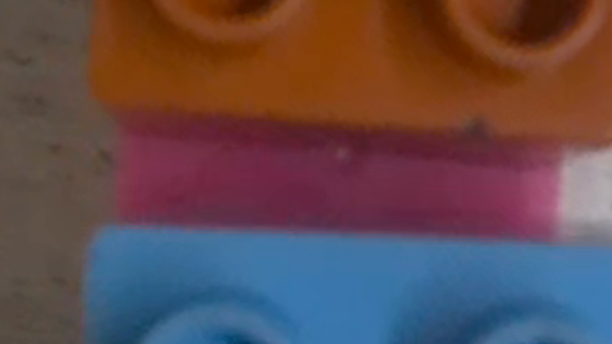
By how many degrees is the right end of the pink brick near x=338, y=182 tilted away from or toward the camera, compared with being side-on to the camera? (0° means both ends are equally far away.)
Away from the camera by 1°.
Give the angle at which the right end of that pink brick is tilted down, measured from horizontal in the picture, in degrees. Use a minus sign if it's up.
4
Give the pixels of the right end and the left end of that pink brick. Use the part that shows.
x=558, y=197 and x=117, y=167
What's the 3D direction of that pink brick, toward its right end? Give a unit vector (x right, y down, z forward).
(1.00, 0.06, -0.01)
